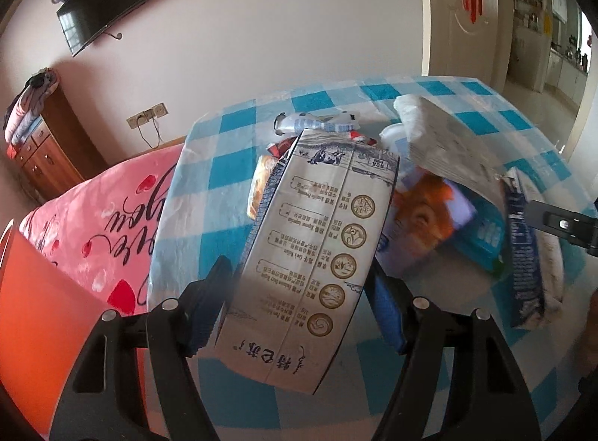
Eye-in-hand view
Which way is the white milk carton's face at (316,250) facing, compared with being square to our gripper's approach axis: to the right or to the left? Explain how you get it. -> Normal (right, down, forward): (-0.11, -0.27, -0.96)
Fingers: (-0.03, -0.35, 0.94)
Result: left
